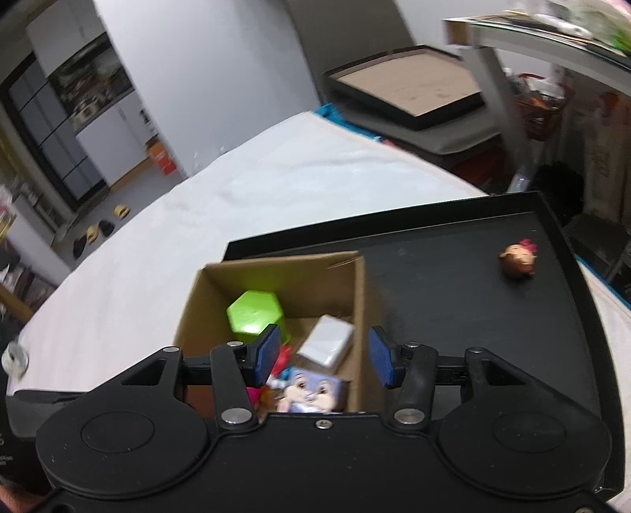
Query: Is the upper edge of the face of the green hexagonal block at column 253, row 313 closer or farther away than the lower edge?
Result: Farther away
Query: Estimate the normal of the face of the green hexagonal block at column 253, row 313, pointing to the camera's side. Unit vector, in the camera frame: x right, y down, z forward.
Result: [-0.04, -0.67, -0.74]
